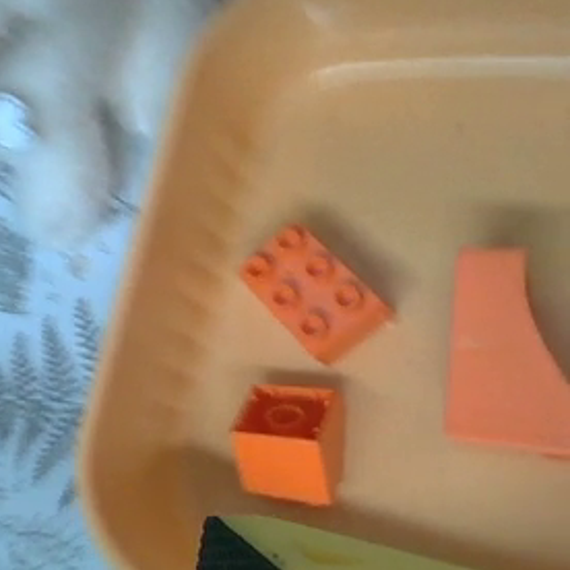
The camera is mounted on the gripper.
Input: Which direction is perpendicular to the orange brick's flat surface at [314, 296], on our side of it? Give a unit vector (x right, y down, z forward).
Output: x=-0.31, y=-0.23, z=-0.92
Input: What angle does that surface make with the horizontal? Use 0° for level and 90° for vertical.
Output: 3°
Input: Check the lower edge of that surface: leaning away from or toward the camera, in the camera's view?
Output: toward
